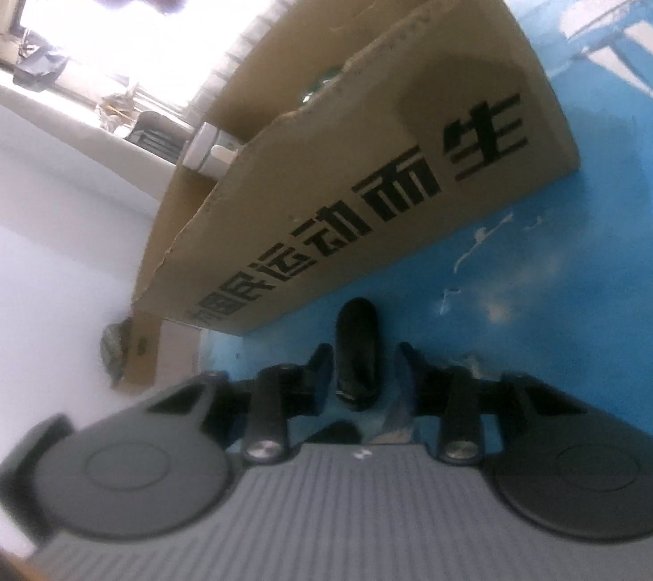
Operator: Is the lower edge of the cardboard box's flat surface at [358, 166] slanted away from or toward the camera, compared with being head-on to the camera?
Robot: Away
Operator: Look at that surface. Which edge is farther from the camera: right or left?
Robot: Right
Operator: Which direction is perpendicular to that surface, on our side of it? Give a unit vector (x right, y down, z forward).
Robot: [0.08, 0.93, -0.37]
